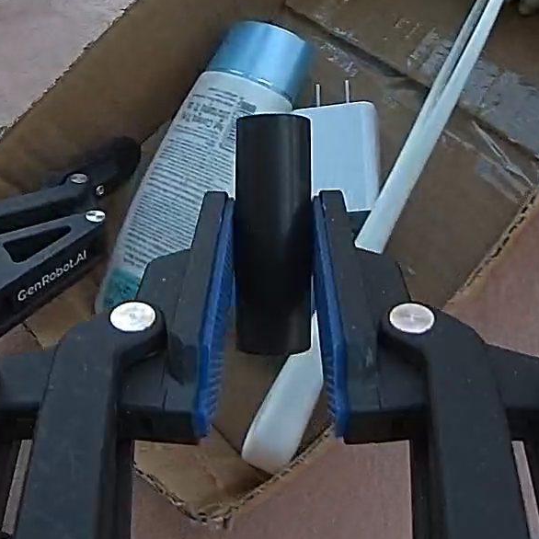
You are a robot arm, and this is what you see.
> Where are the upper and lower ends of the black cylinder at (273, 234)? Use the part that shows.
(274, 113) and (273, 354)
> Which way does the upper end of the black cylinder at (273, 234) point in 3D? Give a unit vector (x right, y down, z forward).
x=0.01, y=-0.98, z=-0.19
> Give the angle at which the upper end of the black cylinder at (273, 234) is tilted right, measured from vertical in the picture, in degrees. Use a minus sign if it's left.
0
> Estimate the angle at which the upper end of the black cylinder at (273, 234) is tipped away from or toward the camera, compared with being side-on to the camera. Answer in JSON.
{"direction": "toward", "degrees": 8}
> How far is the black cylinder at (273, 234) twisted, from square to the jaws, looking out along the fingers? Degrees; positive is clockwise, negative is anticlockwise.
0
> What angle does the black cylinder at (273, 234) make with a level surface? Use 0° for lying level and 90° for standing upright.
23 deg
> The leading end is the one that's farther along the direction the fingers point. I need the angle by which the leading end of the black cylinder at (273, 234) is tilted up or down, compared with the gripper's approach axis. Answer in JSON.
{"direction": "up", "degrees": 65}
